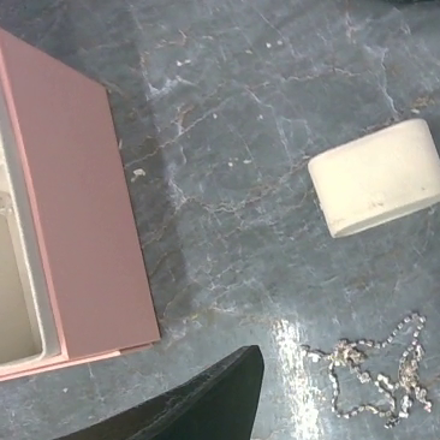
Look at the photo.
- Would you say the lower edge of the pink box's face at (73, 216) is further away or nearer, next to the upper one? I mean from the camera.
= Nearer
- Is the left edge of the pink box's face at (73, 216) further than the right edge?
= Nope
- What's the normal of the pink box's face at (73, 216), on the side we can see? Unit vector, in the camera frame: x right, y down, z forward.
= (0.88, -0.26, -0.40)
